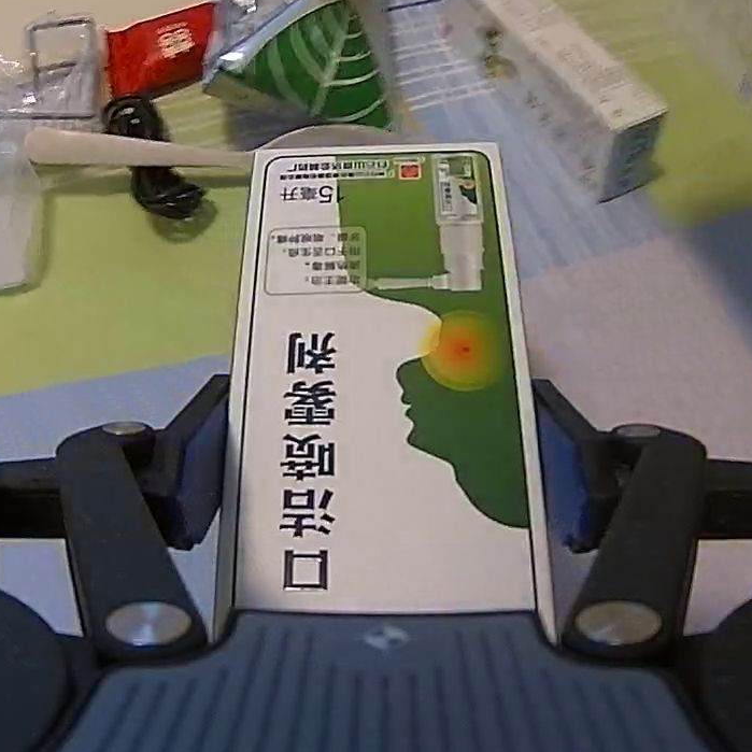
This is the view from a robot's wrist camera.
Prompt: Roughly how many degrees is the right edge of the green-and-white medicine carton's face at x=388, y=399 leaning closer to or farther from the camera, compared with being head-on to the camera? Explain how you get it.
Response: Normal (right, down, forward): x=-0.03, y=-0.49, z=-0.87
Result: closer by 1 degree

